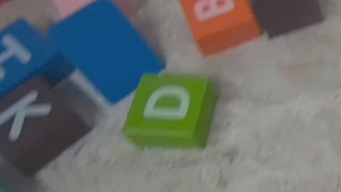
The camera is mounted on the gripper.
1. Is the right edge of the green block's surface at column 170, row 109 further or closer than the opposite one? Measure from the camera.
closer
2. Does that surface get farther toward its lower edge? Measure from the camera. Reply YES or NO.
NO
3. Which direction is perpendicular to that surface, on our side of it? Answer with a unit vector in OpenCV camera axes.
x=-0.30, y=-0.49, z=-0.82
